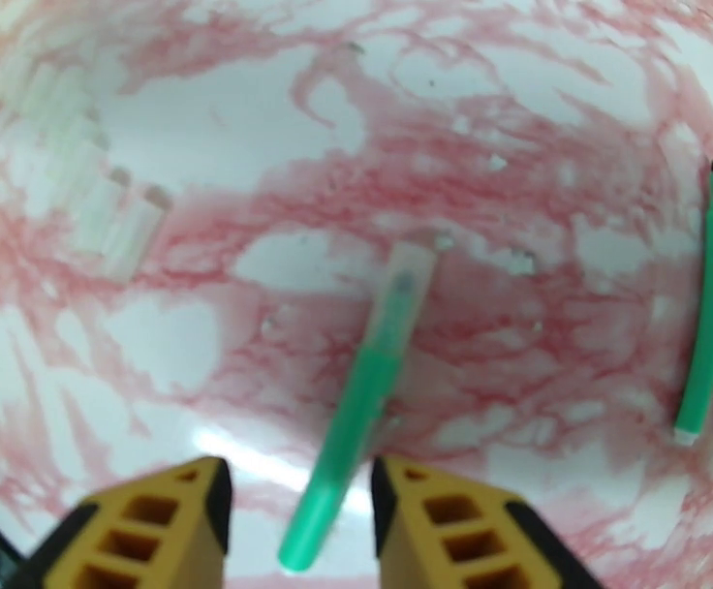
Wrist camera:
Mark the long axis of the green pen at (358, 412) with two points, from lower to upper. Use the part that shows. (287, 569) and (417, 244)
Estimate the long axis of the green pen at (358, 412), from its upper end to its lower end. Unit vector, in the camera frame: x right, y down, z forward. [-0.33, 0.94, -0.11]
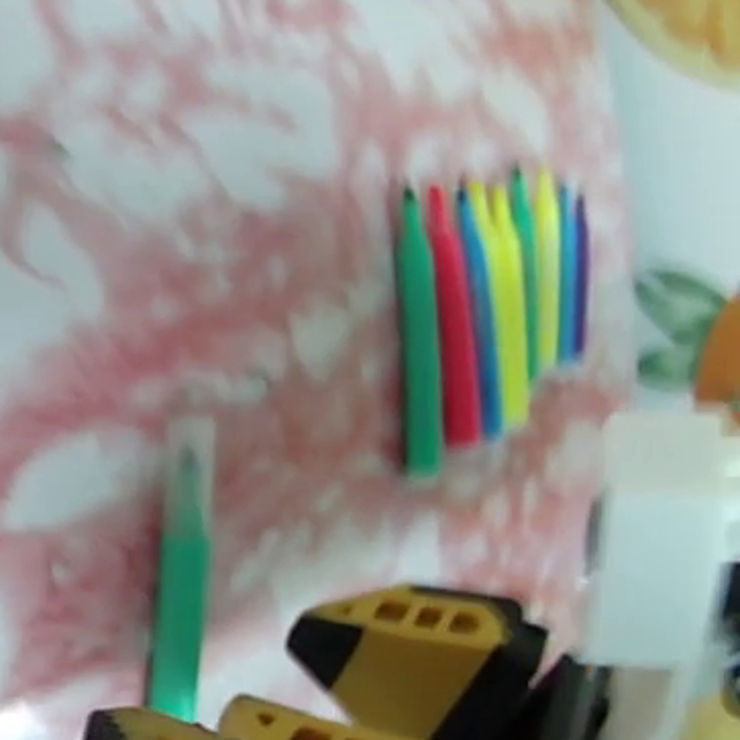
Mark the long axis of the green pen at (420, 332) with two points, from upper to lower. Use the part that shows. (405, 188) and (424, 476)
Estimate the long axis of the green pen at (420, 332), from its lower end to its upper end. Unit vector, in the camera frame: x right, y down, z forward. [-0.07, -0.99, -0.09]
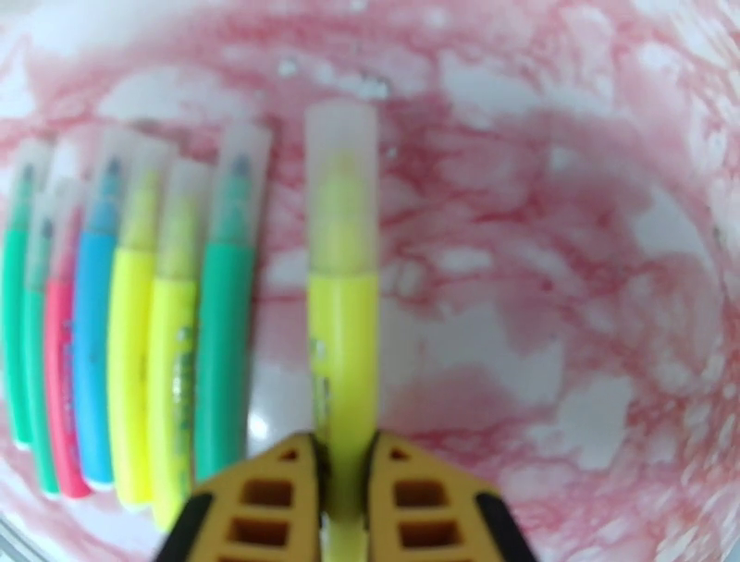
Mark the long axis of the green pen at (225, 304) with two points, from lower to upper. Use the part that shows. (221, 482) and (249, 124)
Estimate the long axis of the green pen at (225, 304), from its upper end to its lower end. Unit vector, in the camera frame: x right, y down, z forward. [-0.09, 1.00, -0.03]
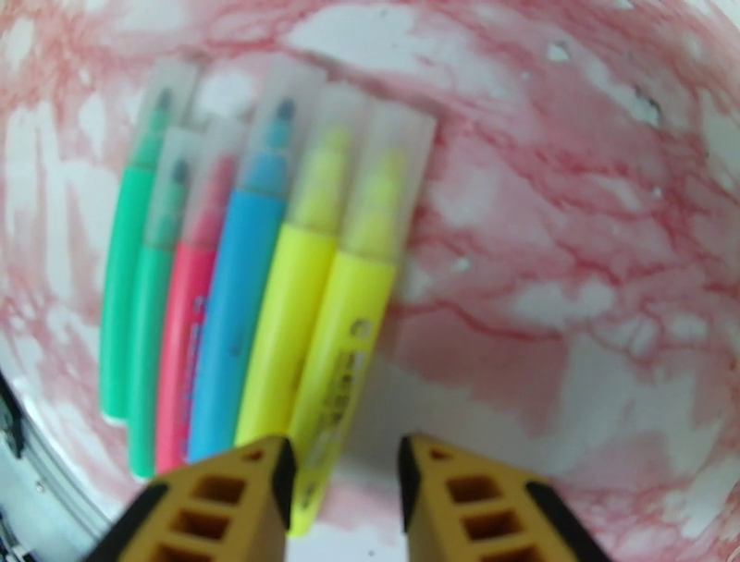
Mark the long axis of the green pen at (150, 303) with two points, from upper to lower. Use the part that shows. (187, 130) and (142, 477)
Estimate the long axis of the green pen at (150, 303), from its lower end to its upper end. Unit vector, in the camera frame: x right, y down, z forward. [0.26, -0.96, -0.13]
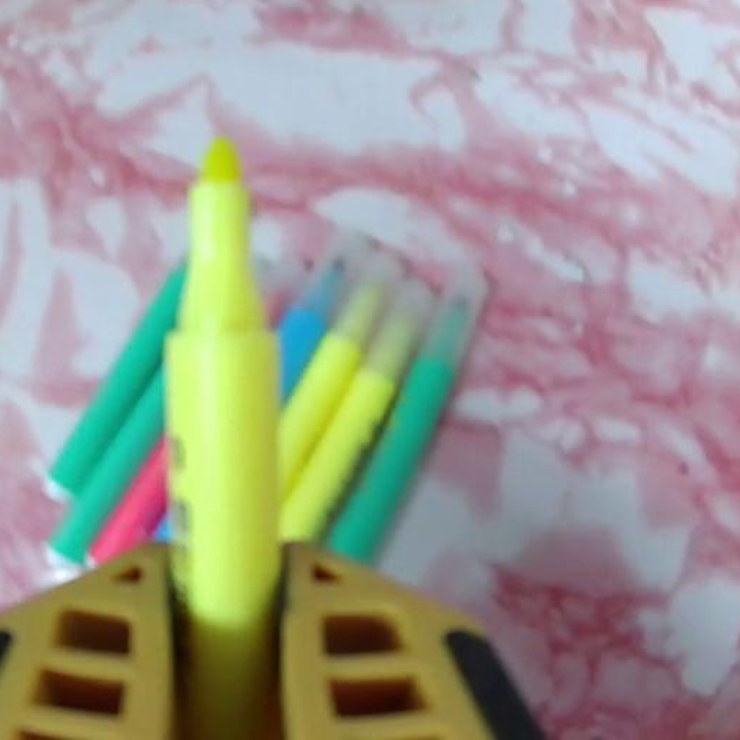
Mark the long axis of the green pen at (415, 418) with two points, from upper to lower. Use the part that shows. (473, 273) and (348, 558)
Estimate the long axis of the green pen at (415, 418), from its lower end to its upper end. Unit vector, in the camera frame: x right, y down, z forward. [0.40, -0.85, 0.34]
